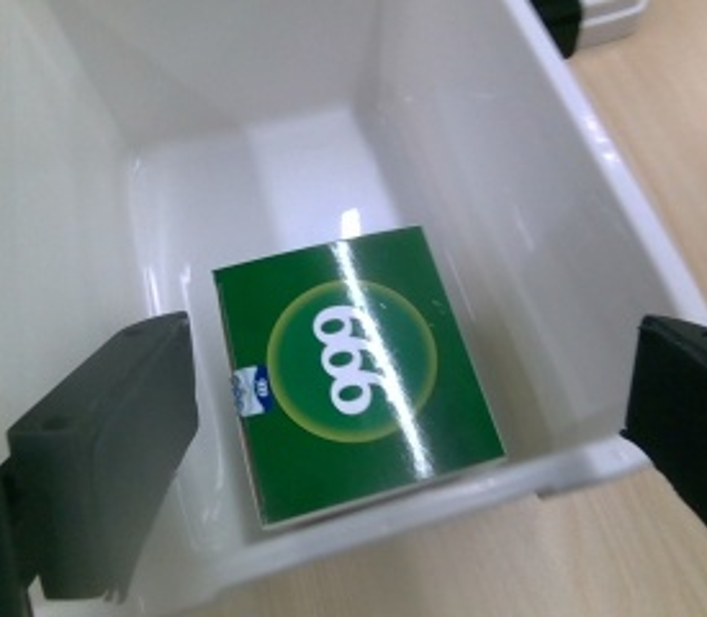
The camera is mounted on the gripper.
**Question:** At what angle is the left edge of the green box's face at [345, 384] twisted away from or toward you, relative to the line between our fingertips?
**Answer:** Away from me by 1 degree

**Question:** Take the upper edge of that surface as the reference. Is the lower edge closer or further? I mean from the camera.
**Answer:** Closer

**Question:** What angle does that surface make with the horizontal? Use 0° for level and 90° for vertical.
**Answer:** 3 degrees

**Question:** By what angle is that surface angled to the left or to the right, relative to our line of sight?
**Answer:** To the left by 2 degrees

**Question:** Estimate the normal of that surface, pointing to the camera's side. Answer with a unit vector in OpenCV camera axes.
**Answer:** x=-0.02, y=-0.41, z=-0.91

